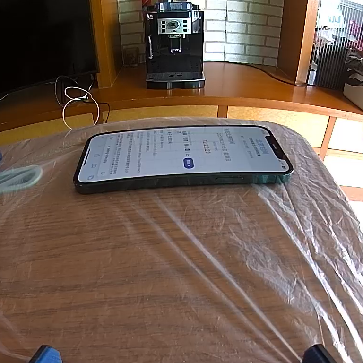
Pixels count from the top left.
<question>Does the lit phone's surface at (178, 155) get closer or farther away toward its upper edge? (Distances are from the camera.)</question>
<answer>Farther away.</answer>
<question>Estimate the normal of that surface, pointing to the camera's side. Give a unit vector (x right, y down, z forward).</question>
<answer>(-0.02, -0.79, -0.62)</answer>
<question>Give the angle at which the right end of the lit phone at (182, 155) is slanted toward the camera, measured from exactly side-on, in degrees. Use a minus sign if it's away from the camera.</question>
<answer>-4</answer>
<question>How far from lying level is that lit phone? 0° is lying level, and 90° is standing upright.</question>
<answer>1°.</answer>
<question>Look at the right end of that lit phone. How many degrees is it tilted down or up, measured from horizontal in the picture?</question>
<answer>3° up.</answer>
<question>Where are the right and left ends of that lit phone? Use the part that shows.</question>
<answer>(293, 155) and (71, 166)</answer>
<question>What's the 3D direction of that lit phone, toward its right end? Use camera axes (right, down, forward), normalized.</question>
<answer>(1.00, -0.06, 0.05)</answer>
